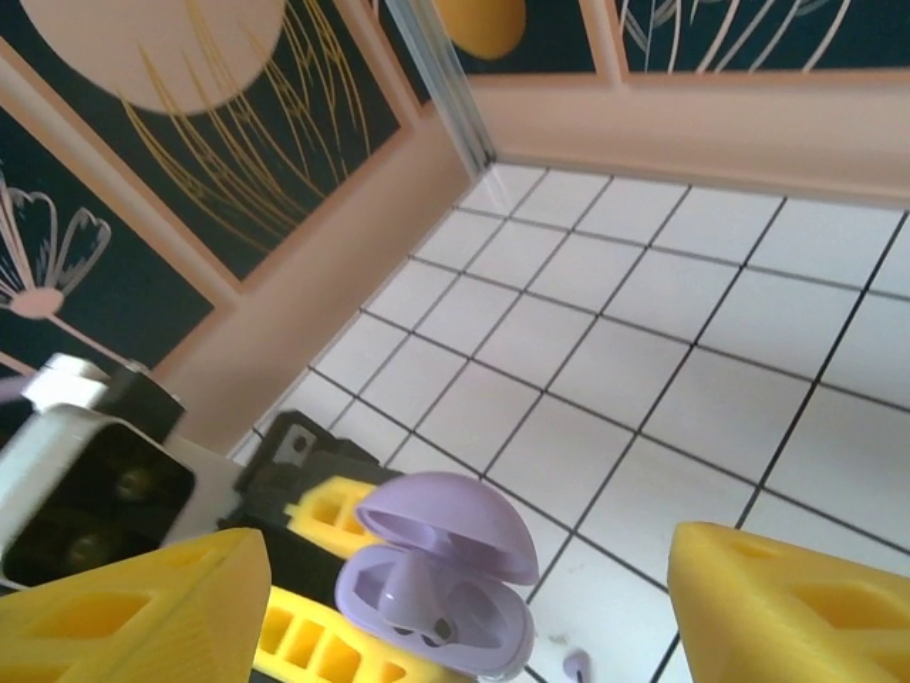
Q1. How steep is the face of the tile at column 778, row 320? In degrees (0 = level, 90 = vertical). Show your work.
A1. Normal (right, down, forward): x=-0.41, y=-0.60, z=-0.68
Up: x=-0.41, y=-0.61, z=-0.68
Result: 0°.

